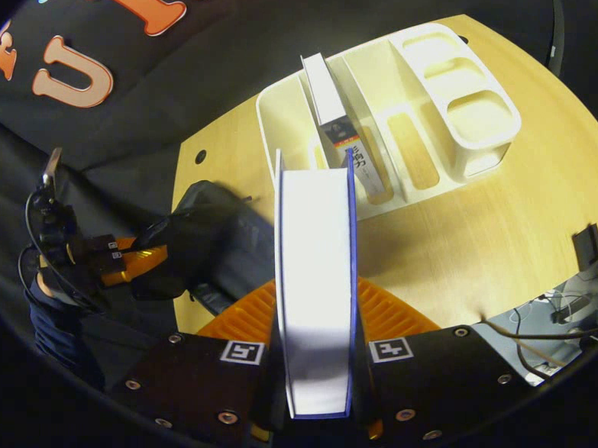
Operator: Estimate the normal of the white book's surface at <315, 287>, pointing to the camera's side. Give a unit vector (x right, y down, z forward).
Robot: x=-0.15, y=-0.18, z=-0.97
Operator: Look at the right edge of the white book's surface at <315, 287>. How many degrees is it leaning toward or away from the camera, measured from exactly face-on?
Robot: Toward the camera by 5°.
